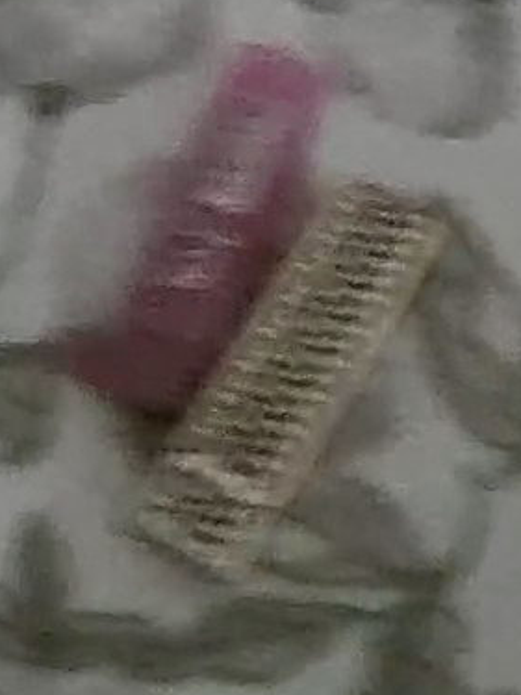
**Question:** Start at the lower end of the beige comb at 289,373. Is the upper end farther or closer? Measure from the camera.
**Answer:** farther

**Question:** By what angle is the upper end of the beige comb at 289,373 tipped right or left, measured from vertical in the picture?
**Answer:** right by 31°

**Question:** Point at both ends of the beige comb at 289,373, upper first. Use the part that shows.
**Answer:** 401,184 and 172,559

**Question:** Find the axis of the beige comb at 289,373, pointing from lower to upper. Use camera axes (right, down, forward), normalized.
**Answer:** [0.51, -0.82, 0.26]

